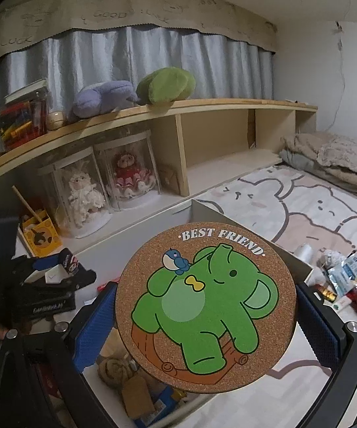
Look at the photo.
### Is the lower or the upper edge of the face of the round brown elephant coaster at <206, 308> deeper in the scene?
upper

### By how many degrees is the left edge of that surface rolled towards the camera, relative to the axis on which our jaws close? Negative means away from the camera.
-1

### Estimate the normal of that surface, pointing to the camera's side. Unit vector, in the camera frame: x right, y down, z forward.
x=-0.12, y=-0.63, z=-0.77

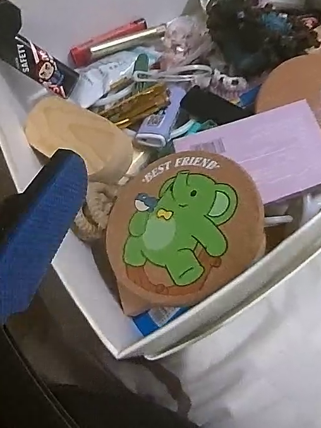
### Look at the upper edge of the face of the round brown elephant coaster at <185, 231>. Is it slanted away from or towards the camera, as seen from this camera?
away

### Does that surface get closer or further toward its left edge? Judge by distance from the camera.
further

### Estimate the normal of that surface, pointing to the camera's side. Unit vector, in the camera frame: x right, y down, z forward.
x=-0.47, y=-0.39, z=-0.79

